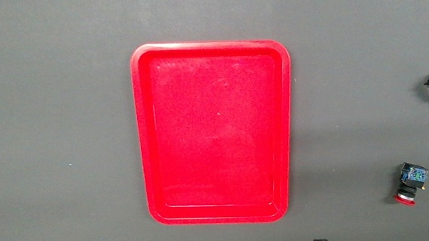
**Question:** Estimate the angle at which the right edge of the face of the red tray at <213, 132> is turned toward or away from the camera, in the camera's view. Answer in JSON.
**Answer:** {"direction": "toward", "degrees": 5}

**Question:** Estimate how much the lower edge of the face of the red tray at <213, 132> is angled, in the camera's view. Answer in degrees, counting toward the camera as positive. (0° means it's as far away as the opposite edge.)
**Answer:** -14

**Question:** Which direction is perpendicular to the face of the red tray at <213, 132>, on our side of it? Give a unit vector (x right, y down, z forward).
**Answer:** (-0.09, 0.20, -0.98)

